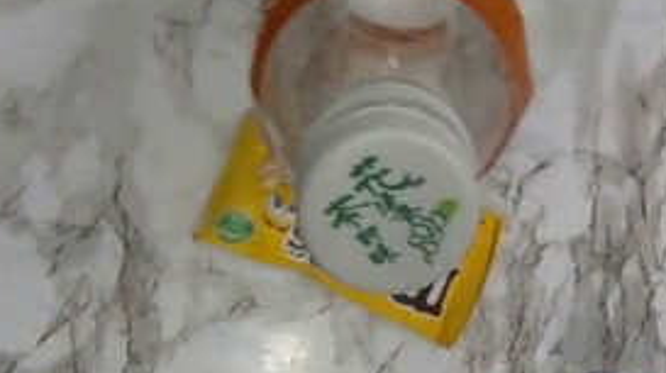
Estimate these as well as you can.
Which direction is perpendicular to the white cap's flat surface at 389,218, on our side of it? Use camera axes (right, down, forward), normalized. (0.00, 0.40, -0.92)
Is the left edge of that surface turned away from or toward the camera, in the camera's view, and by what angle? Toward by 3°.
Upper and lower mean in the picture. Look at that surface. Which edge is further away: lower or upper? Lower.
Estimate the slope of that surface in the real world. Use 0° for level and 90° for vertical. 25°.
